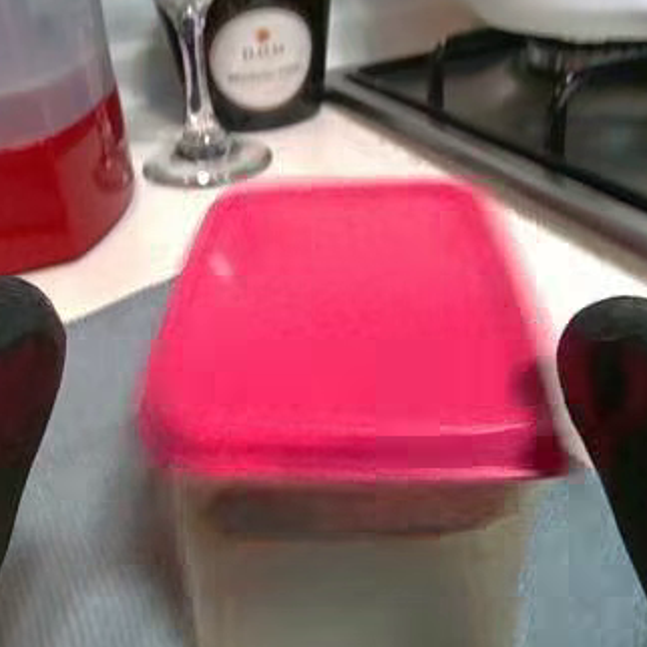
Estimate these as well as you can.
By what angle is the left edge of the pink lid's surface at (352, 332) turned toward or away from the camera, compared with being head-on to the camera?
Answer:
Away from the camera by 1 degree
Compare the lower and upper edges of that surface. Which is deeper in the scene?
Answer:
The upper edge
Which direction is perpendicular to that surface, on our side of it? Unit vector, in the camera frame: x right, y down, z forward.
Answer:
(-0.03, -0.85, -0.52)
